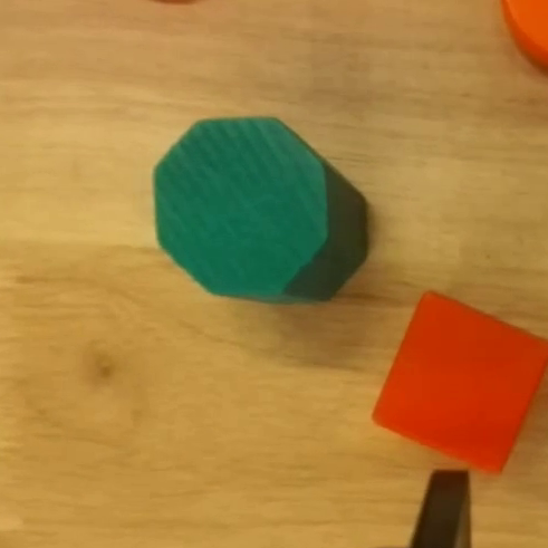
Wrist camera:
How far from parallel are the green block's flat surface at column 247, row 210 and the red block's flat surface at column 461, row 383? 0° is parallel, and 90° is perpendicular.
1 degree
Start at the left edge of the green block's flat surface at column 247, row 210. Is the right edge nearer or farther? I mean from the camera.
nearer
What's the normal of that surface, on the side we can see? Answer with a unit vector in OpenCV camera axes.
x=-0.32, y=-0.04, z=-0.95
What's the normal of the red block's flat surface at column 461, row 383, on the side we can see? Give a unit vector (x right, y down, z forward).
x=-0.33, y=-0.05, z=-0.94
